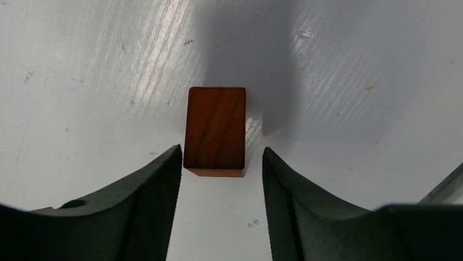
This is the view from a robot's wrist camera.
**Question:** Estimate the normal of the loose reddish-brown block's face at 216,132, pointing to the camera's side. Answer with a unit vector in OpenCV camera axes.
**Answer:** x=-0.05, y=-0.14, z=-0.99

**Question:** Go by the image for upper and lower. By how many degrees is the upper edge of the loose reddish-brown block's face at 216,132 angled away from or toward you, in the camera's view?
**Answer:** 8 degrees away from me

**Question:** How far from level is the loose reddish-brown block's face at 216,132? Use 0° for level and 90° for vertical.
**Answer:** 39 degrees

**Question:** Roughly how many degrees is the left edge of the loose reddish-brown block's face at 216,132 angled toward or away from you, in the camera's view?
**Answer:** 6 degrees away from me

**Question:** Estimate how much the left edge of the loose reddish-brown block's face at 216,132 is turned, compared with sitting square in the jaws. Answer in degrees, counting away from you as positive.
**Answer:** 2

